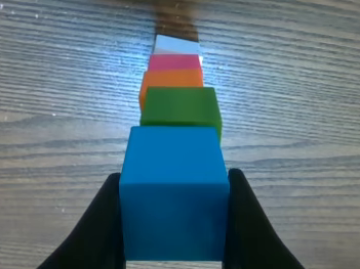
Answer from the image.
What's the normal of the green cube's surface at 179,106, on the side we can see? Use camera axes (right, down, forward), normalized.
[0.01, -0.78, -0.63]
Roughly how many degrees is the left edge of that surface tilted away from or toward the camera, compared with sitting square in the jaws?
2° away from the camera
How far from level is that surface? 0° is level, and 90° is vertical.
82°
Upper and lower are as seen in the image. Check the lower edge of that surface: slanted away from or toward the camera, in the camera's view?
toward the camera
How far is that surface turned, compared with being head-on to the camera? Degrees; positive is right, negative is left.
1
